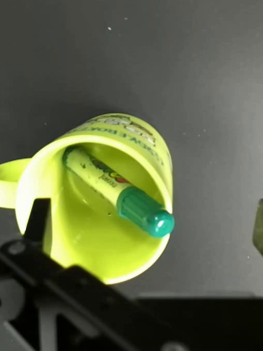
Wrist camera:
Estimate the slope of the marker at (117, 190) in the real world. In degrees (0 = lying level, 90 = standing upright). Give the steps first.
Ends: right (170, 232); left (65, 149)
Axis, left to right (right, down, forward): x=0.51, y=0.35, z=-0.78
Up: x=-0.12, y=0.29, z=-0.95
Result: 52 degrees.
